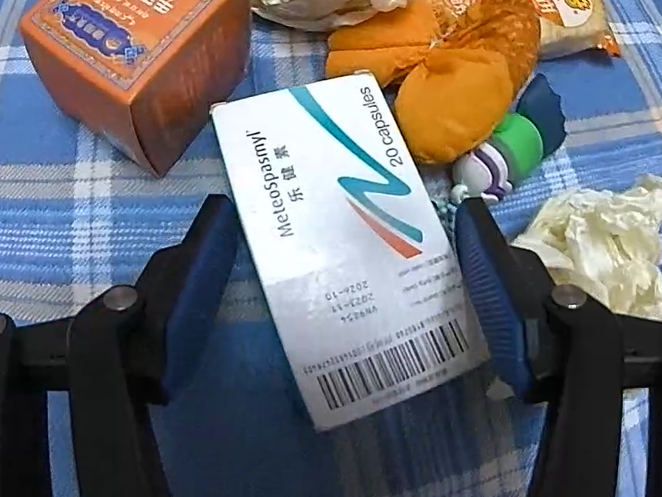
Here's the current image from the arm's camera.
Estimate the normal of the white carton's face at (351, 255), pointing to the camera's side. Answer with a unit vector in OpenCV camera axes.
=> (0.12, -0.22, -0.97)
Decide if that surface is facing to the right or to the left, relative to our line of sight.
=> Right
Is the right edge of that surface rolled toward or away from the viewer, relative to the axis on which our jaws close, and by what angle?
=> Away by 9°
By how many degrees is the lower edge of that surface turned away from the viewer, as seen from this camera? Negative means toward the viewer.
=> -12
